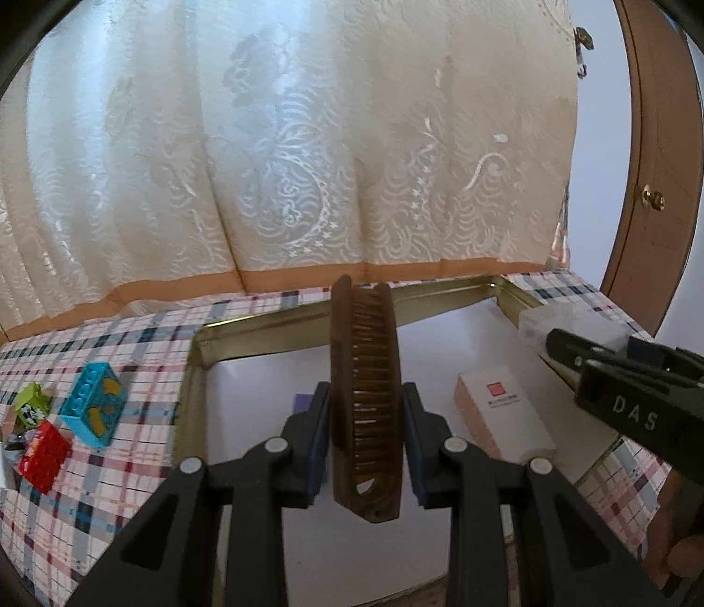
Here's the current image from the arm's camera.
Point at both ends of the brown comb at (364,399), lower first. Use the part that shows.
(370,522) and (359,275)
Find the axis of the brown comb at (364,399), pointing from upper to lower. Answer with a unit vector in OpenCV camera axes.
[0.03, 0.94, -0.35]
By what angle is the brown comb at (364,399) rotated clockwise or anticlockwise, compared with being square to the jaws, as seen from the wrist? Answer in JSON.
{"direction": "anticlockwise", "degrees": 3}
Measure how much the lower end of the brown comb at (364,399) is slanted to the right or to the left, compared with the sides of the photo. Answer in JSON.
{"direction": "right", "degrees": 2}
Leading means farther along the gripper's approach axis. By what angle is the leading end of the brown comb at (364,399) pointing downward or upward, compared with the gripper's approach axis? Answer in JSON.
{"direction": "up", "degrees": 58}
